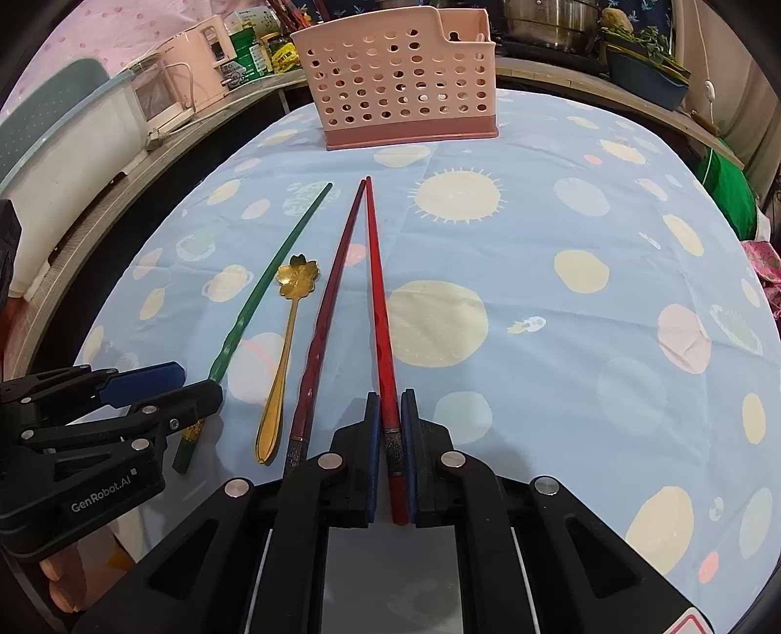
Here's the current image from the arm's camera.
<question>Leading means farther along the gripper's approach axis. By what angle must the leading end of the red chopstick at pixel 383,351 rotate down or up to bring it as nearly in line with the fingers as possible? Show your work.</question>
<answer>Ends: upper 367,176; lower 402,525
Axis, lower to upper (right, down, forward): [-0.10, -0.80, 0.60]
Fingers: [0.00, -0.22, 0.98]
Result: Turn it down by 40 degrees.</answer>
